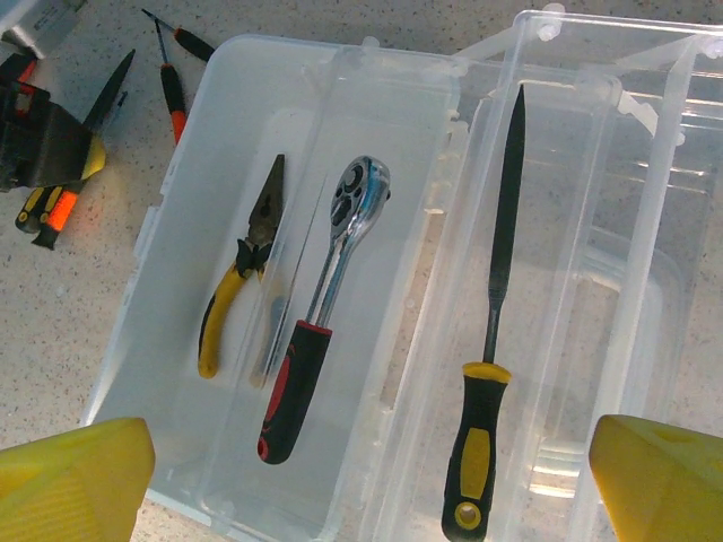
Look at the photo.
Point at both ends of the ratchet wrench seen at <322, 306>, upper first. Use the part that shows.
<372, 158> and <269, 463>
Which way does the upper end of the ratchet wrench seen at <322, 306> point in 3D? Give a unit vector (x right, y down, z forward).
(0.31, -0.94, 0.10)
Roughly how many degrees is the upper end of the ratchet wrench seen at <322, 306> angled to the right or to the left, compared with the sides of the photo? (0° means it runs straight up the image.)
19 deg right
